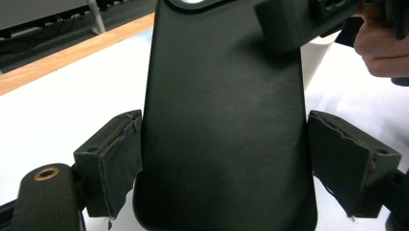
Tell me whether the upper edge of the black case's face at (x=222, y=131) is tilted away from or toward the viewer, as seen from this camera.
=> away
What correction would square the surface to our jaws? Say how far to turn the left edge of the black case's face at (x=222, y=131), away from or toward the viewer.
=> turn it 5 degrees toward the viewer
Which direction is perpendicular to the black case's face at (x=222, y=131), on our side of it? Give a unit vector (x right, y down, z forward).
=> (-0.08, -0.26, -0.96)
